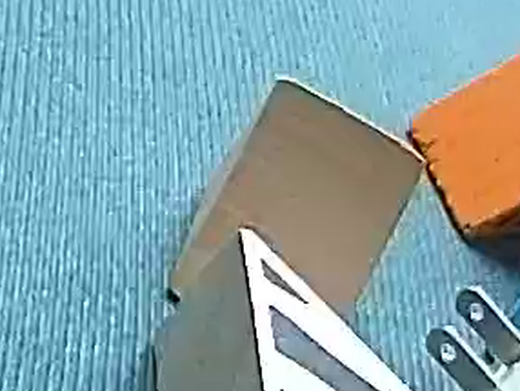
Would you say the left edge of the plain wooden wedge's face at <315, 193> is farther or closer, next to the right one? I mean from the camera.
closer
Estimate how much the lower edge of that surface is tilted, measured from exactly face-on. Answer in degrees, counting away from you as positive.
2
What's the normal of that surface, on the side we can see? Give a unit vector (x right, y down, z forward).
x=0.19, y=0.04, z=-0.98
